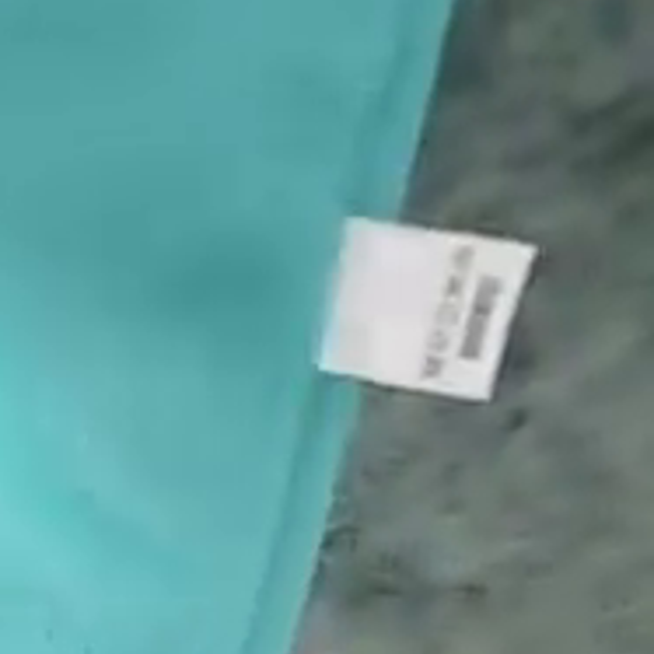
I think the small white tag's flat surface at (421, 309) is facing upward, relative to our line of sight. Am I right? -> no
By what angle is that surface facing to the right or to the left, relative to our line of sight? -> to the right by 23°
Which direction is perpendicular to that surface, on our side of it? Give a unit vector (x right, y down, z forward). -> x=0.35, y=0.21, z=-0.91
